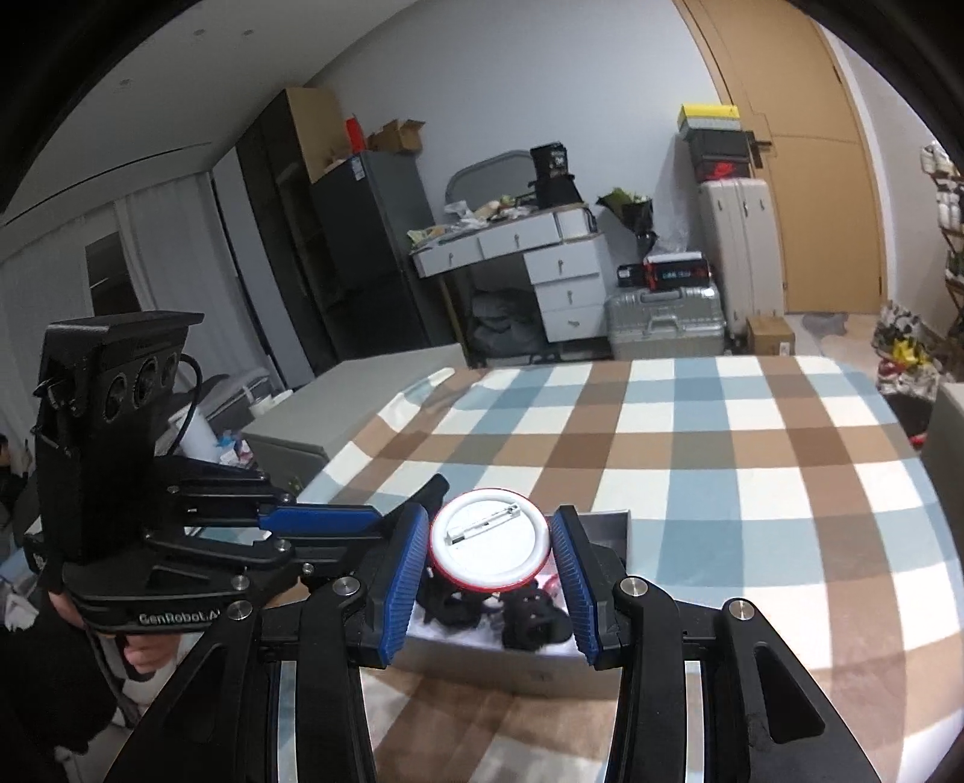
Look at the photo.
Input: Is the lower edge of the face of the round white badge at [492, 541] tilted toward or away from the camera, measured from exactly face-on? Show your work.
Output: Normal (right, down, forward): (-0.06, -0.77, -0.64)
Result: Toward the camera
